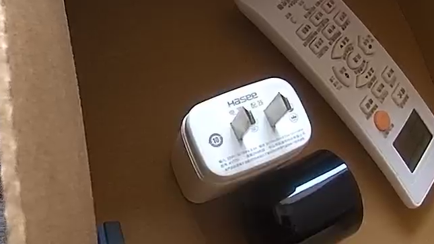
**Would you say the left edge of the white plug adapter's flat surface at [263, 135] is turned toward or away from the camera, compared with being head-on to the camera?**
toward

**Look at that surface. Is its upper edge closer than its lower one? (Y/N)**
N

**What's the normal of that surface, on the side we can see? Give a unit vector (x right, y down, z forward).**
[0.23, -0.30, -0.92]

